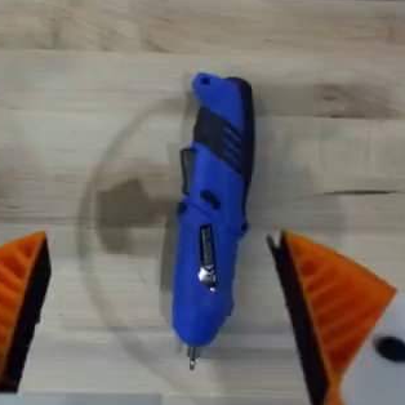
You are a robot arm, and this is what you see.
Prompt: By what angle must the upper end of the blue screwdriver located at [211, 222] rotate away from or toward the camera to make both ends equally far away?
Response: Turn it 4° away from the camera

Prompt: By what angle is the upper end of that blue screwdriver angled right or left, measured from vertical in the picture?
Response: 7° right

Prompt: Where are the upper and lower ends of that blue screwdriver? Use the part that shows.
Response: [229, 74] and [193, 369]

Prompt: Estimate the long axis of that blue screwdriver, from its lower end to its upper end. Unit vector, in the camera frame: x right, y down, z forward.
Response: x=0.11, y=-0.99, z=-0.03

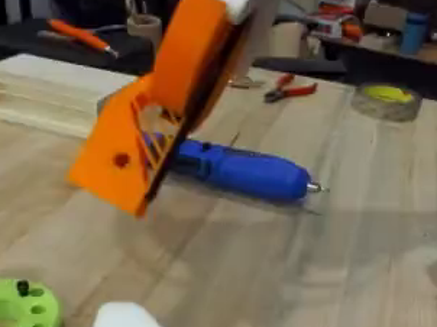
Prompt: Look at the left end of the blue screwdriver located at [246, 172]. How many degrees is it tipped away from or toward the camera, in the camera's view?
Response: 17° away from the camera

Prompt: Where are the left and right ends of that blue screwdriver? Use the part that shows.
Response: [174, 155] and [317, 189]

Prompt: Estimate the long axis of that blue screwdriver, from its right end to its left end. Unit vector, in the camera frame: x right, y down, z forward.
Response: x=-0.91, y=-0.21, z=0.34

